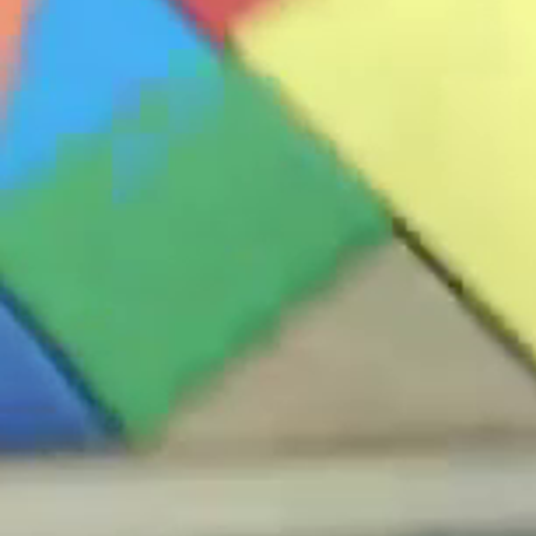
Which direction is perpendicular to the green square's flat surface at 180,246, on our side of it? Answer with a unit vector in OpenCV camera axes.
x=-0.49, y=-0.41, z=-0.77
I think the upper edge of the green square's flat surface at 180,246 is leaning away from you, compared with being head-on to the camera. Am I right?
Yep
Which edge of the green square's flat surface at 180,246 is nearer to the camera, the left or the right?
The right edge
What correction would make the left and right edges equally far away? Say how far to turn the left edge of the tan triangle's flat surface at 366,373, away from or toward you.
Turn it 29 degrees toward me
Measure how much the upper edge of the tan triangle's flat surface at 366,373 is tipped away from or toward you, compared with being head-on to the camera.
23 degrees away from me
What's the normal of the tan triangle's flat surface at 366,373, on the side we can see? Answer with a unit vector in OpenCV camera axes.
x=-0.48, y=-0.40, z=-0.78
